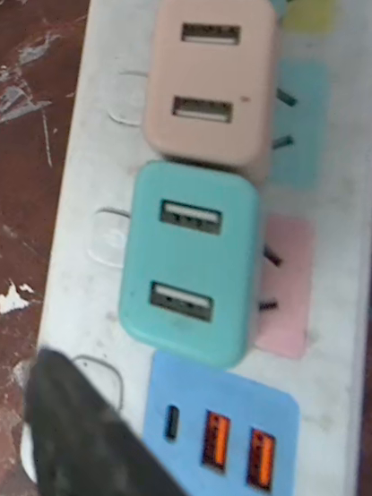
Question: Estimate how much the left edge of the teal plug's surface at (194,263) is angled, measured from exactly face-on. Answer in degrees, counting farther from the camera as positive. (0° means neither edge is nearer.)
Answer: 5

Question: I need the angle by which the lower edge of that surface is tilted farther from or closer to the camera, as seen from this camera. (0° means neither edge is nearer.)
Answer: 0 deg

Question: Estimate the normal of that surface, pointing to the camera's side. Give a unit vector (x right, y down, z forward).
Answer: (-0.10, -0.02, -1.00)

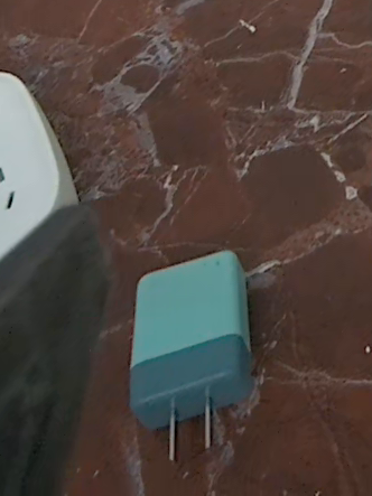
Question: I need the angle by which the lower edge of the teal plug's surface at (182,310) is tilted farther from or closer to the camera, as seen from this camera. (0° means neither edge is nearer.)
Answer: 25 deg closer

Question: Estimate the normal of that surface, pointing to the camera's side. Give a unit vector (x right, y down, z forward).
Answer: (-0.27, -0.46, -0.85)

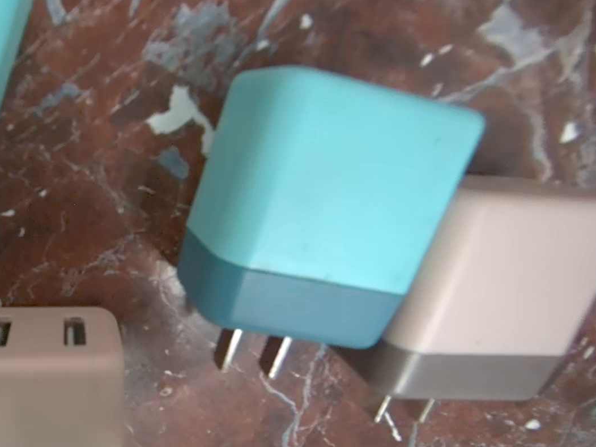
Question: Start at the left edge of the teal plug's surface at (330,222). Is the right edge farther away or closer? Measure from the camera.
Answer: Farther away

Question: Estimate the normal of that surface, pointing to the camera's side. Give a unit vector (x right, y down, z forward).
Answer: (0.49, 0.27, -0.83)

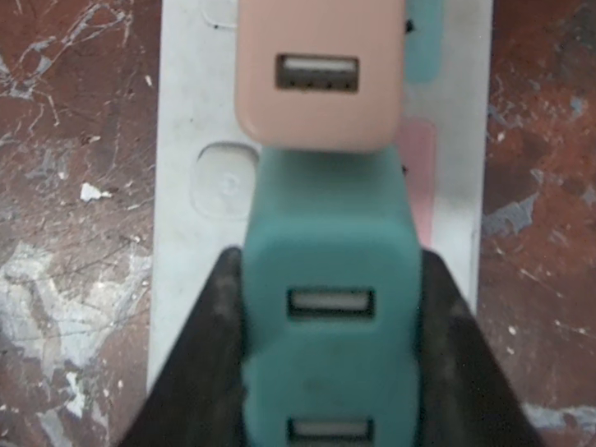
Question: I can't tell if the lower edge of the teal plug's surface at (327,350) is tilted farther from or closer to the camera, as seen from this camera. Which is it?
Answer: Farther

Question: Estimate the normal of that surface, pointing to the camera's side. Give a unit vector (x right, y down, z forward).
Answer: (-0.07, 0.43, -0.90)

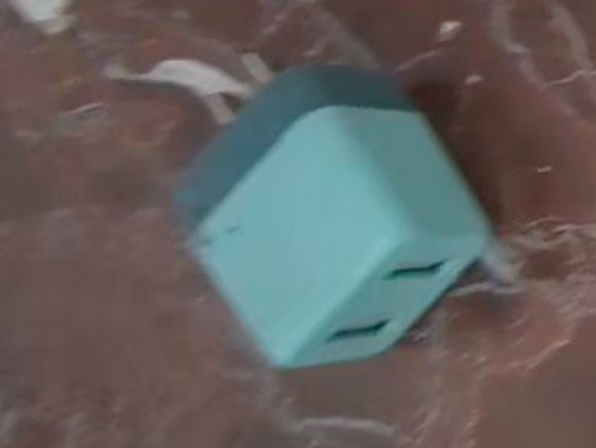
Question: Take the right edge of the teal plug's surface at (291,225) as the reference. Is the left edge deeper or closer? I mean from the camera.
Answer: Deeper

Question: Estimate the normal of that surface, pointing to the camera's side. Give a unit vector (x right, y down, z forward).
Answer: (-0.75, 0.02, -0.66)

